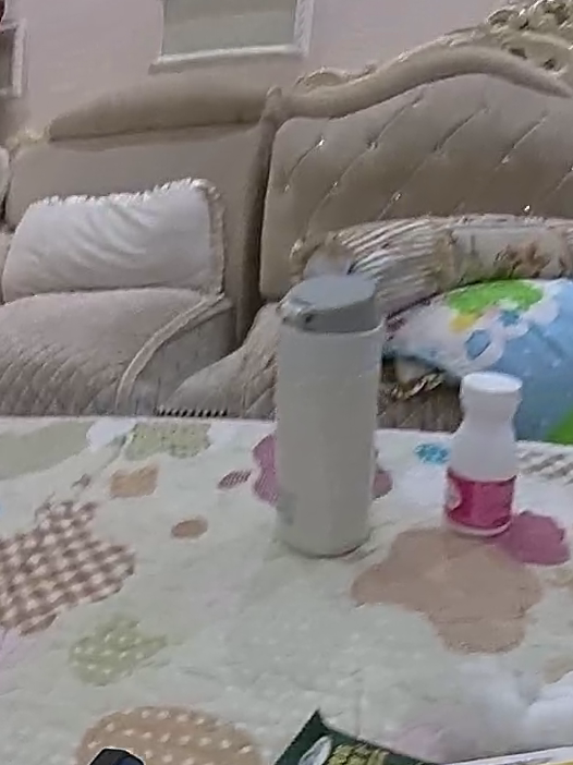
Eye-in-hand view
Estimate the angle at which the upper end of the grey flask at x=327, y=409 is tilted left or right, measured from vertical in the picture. Right by 2 degrees
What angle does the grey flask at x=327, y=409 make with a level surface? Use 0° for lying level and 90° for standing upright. 89 degrees
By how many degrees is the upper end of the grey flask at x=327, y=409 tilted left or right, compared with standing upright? Right by 1 degree
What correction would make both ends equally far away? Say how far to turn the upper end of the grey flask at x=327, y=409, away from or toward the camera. Turn it away from the camera by 24 degrees
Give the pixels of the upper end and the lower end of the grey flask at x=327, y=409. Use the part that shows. x=334, y=261 and x=324, y=558
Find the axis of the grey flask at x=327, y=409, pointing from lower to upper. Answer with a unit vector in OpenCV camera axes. x=0.00, y=-0.93, z=-0.36
